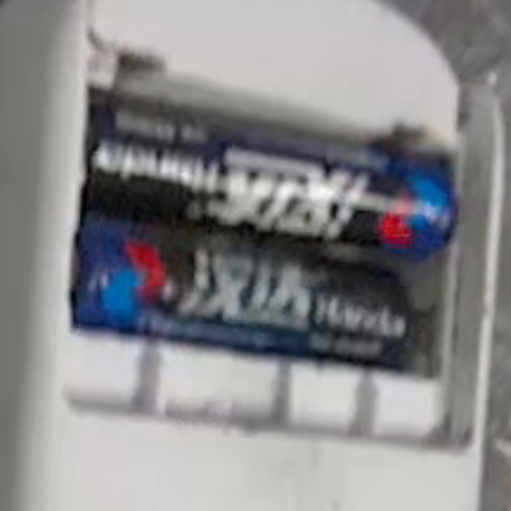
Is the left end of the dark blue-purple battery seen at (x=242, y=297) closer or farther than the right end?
closer
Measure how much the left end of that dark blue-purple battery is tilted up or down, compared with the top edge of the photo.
10 degrees up
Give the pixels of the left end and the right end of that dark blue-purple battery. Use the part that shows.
(x=72, y=268) and (x=419, y=327)
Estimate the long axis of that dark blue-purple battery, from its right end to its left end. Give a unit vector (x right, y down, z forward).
(-0.77, -0.15, -0.62)
